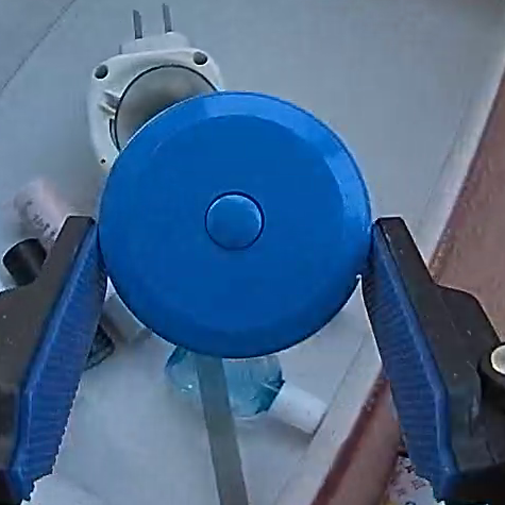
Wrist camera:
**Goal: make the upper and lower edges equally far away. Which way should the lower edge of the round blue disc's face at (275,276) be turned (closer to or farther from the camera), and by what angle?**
Turn it 4° closer to the camera

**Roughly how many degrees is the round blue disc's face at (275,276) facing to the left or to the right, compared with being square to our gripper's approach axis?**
1° left

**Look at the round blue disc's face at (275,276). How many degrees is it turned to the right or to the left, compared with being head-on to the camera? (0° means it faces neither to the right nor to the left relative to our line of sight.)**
3° right

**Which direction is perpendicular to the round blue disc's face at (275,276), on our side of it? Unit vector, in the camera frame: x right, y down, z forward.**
x=0.02, y=0.03, z=-1.00

